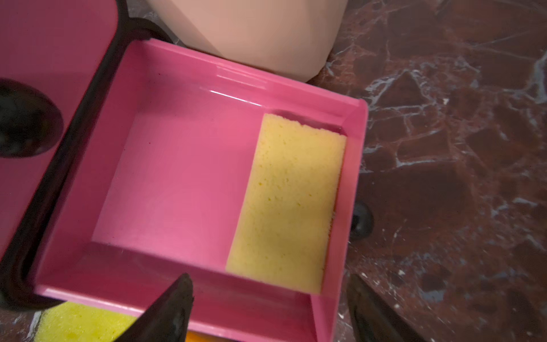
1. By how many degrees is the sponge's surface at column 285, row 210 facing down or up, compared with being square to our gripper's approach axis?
35 degrees up
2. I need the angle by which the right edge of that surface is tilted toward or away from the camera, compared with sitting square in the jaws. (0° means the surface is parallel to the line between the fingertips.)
4 degrees away
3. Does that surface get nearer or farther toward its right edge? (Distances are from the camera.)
farther
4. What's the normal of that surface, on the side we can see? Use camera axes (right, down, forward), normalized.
(0.10, -0.15, -0.98)
